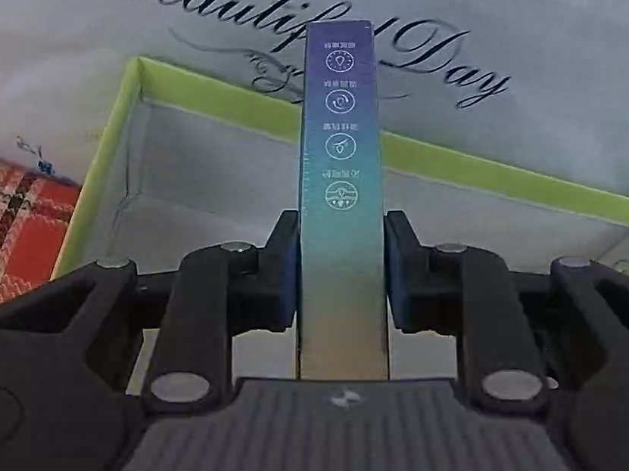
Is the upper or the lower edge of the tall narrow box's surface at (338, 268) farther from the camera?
upper
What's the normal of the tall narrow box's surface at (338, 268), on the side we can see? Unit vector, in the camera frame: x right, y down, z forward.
x=-0.03, y=-0.38, z=-0.92
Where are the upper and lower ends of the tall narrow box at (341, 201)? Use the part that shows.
(340, 20) and (342, 380)
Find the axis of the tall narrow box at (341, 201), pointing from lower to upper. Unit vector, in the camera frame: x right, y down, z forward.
x=0.02, y=-0.93, z=0.36
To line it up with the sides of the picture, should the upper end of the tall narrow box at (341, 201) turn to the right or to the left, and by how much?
0 degrees
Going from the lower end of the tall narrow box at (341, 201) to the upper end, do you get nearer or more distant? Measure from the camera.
more distant
